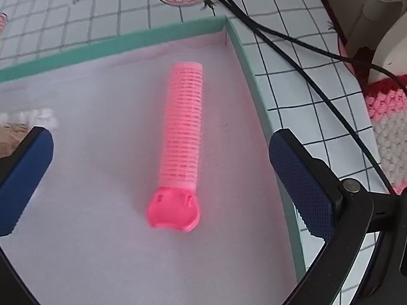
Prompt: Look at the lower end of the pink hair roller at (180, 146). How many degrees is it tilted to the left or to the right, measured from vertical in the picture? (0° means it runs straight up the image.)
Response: 4° left.

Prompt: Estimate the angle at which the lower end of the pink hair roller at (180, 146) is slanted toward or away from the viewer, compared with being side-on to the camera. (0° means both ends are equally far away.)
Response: 18° toward.

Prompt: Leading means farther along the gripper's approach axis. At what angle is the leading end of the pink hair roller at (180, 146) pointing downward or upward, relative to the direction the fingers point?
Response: 39° up.

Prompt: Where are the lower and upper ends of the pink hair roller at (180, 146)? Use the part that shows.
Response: (173, 230) and (185, 61)

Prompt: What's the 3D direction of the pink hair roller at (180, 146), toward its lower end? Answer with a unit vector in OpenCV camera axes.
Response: [-0.02, 0.97, -0.26]

